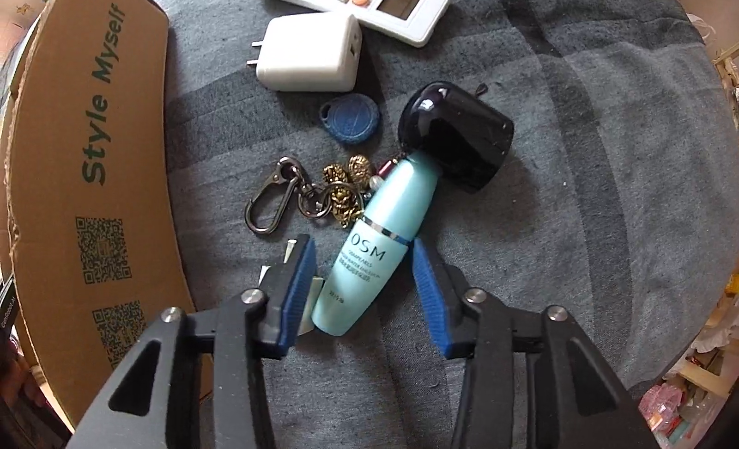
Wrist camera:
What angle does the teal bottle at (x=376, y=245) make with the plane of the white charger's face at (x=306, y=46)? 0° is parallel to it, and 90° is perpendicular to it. 7°
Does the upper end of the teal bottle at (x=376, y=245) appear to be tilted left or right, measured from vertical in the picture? right
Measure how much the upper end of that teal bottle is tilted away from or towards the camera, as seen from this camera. 7° towards
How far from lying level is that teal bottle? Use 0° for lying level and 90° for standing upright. 3°
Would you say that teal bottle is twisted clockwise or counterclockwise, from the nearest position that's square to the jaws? clockwise
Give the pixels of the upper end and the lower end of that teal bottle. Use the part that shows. (x=424, y=155) and (x=324, y=332)
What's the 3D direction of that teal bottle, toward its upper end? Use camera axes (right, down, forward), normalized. [0.48, -0.87, -0.05]
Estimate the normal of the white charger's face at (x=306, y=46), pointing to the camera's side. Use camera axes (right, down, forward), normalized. [-0.17, 0.10, -0.98]
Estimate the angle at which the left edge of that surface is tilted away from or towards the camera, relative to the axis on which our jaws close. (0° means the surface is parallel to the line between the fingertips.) 11° away
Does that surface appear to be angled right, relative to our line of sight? no
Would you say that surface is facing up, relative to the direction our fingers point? yes
